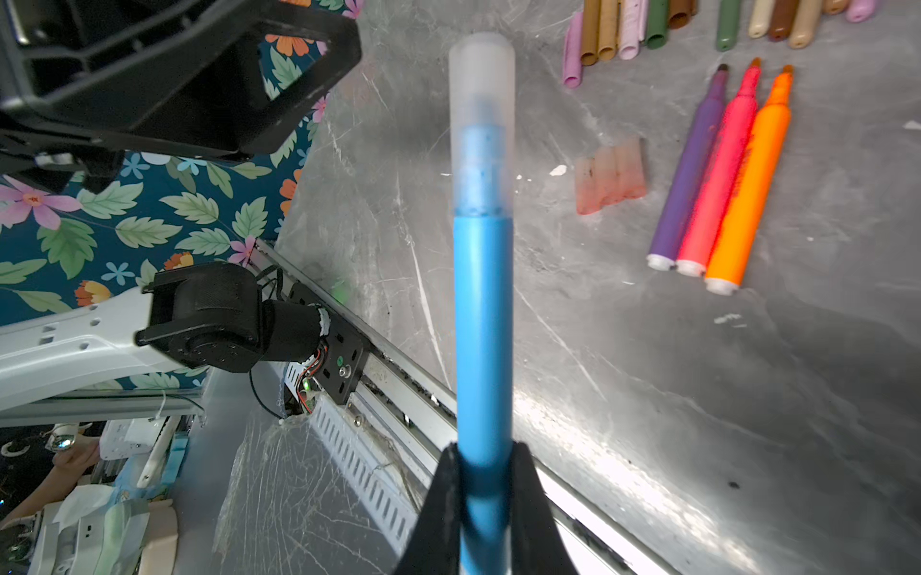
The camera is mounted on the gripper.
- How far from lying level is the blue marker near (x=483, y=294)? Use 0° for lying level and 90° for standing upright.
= 20 degrees
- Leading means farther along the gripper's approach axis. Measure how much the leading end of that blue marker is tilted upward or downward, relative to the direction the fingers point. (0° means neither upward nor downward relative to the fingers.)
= Up by 71 degrees
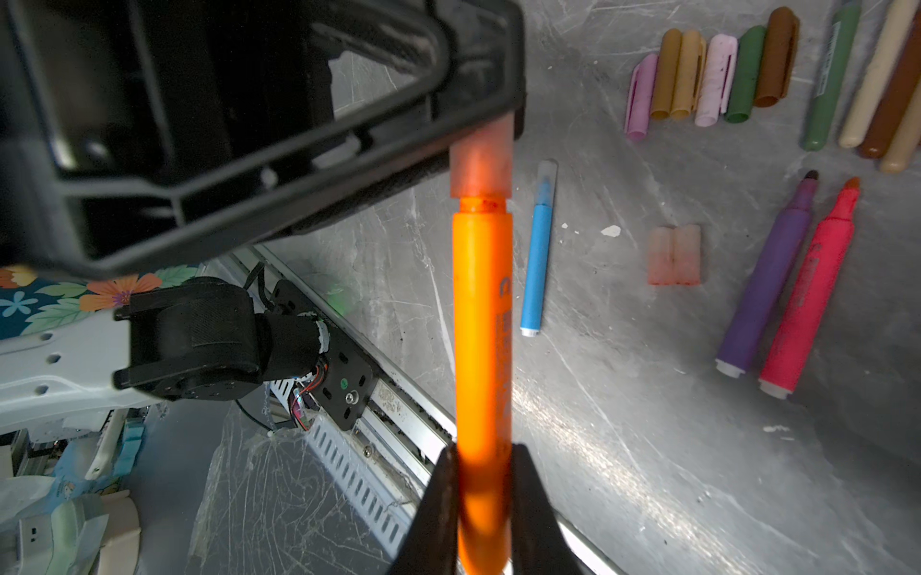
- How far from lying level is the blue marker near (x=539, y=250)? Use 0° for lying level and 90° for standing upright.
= 1 degree
